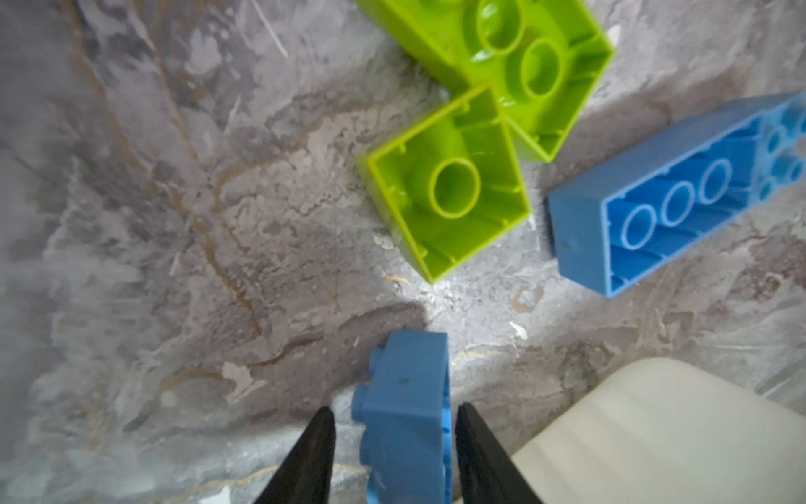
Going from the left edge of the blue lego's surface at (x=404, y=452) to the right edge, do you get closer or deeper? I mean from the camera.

closer

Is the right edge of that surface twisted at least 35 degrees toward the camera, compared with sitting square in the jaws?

no

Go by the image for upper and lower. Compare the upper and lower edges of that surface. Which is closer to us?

upper

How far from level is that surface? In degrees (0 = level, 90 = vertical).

29 degrees

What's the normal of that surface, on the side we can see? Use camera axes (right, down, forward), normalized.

(-0.19, 0.33, -0.93)

